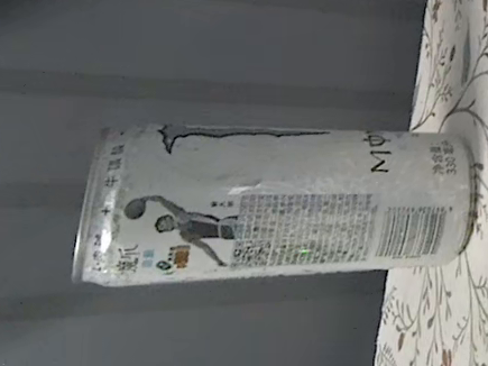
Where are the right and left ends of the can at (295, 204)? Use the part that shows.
(472, 194) and (80, 215)

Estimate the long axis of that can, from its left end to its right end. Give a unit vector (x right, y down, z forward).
(1.00, 0.03, 0.08)

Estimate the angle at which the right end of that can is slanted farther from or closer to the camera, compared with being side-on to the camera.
farther by 8°

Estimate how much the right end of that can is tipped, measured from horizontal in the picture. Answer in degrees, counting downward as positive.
-3

